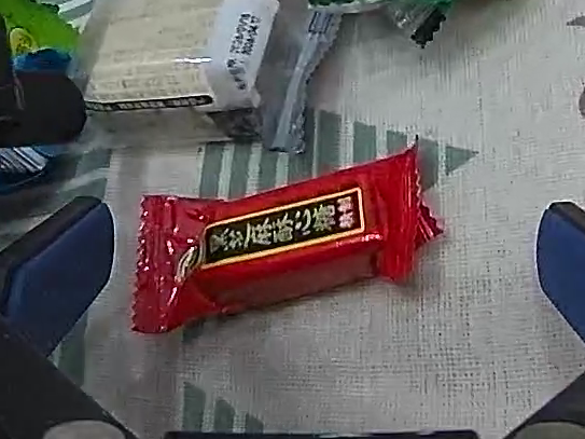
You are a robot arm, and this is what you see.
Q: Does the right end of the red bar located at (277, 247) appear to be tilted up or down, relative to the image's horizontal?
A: Up.
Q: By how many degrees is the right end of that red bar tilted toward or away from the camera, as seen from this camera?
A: Toward the camera by 20 degrees.
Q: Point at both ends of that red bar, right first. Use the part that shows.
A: (433, 207) and (120, 282)
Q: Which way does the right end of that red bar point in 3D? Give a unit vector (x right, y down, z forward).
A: (0.92, -0.24, -0.30)
